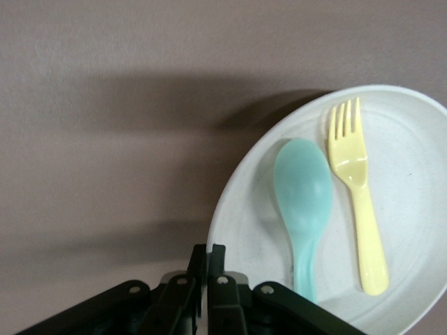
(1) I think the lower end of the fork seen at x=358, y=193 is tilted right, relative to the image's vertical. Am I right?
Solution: Yes.
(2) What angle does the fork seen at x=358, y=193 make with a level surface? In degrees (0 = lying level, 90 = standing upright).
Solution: 1°.
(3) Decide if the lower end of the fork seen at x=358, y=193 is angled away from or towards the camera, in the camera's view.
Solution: Away from the camera.
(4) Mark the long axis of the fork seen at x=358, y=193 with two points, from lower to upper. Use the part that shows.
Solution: x=380, y=294 and x=338, y=102
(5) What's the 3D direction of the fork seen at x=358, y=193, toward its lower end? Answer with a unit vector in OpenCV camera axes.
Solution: [0.34, 0.90, 0.28]
